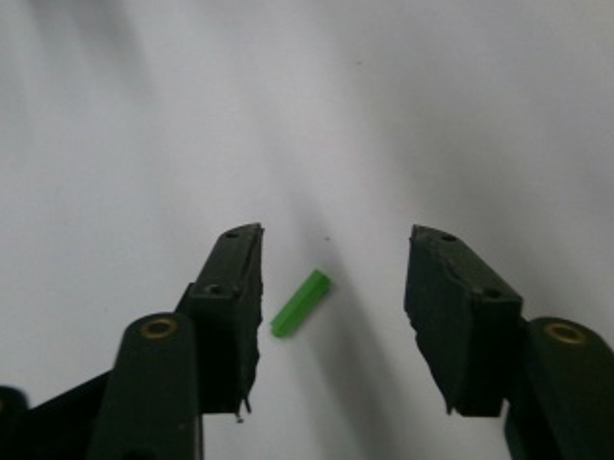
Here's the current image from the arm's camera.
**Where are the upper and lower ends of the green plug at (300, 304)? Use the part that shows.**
(324, 274) and (275, 335)

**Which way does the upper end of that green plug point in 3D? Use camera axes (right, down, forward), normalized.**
x=0.63, y=-0.75, z=0.21

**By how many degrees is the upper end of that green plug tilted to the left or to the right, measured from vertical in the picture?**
to the right by 39°

